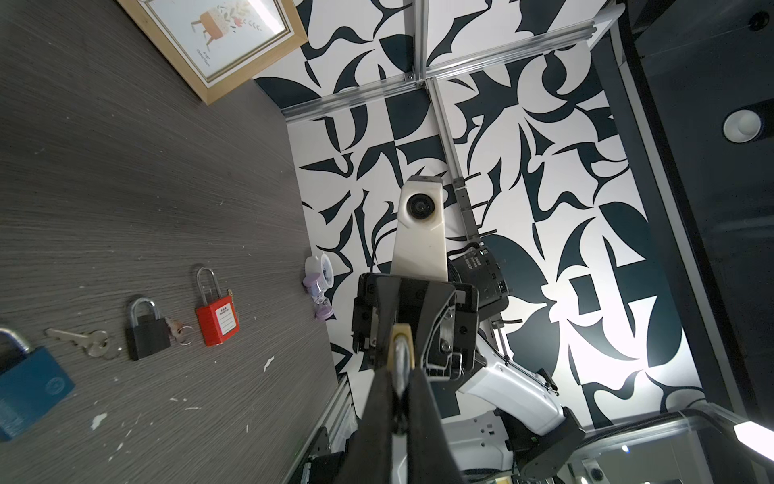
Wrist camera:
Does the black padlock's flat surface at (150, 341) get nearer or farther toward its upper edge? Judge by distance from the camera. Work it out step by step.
Normal (right, down, forward): (0.95, -0.28, -0.14)
Result: farther
